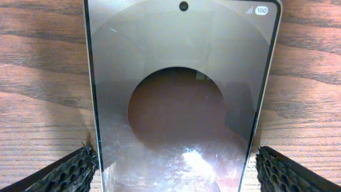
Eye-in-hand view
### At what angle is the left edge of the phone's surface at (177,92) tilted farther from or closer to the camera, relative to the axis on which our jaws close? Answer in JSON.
{"direction": "closer", "degrees": 2}

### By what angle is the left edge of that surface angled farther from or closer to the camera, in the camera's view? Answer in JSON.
{"direction": "closer", "degrees": 4}

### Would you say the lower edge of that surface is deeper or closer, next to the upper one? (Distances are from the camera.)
Deeper.

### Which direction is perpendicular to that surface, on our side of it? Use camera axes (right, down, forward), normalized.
x=0.03, y=0.34, z=-0.94

